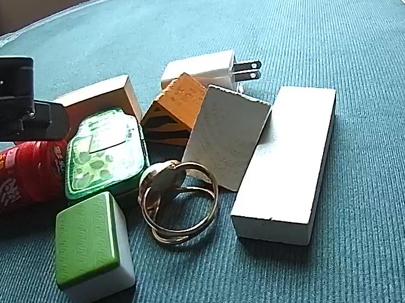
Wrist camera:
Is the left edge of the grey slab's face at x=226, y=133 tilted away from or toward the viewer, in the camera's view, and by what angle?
away by 8°
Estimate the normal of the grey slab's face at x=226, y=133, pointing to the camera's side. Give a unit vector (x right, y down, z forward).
(-0.20, 0.01, -0.98)
